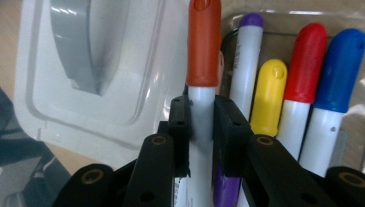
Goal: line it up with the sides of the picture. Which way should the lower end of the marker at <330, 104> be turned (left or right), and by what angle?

Turn it 16 degrees right.

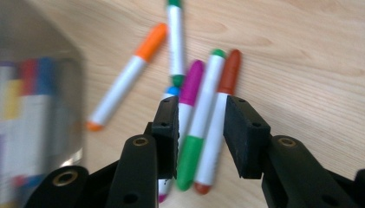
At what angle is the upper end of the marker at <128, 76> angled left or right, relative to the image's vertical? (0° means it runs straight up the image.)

35 degrees right.

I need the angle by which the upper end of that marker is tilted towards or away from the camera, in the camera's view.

3 degrees away.

